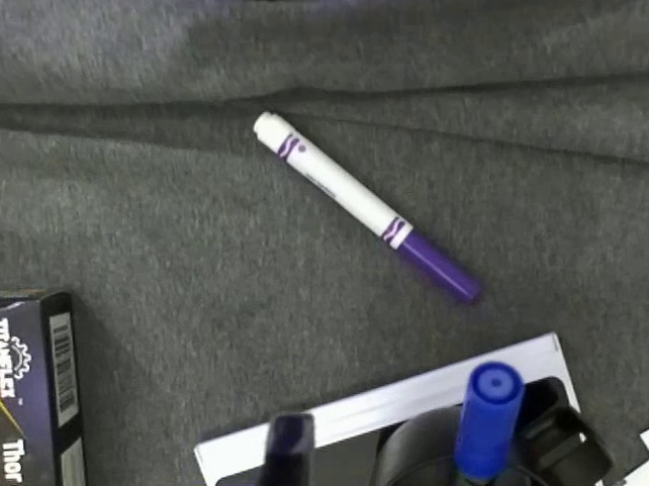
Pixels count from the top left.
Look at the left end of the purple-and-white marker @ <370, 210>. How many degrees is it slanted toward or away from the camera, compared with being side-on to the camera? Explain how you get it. Ends: left <258, 117>; right <477, 297>
Axis, right to left (right, down, forward): x=-0.77, y=-0.62, z=0.11
Result: Away by 5°
